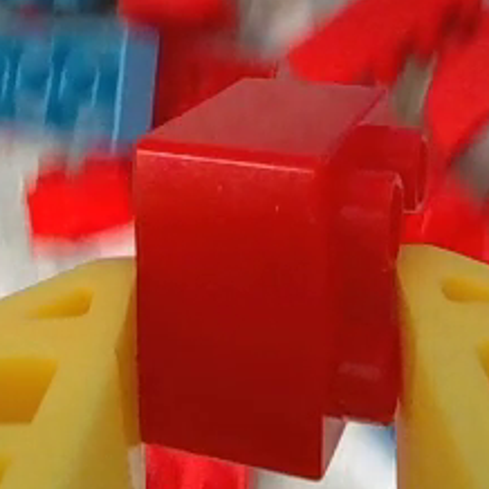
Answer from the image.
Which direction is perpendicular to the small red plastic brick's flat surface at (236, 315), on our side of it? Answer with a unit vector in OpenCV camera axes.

x=-0.26, y=0.31, z=-0.91

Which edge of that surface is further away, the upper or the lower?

lower

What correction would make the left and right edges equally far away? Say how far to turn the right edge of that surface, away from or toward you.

turn it away from me by 17°

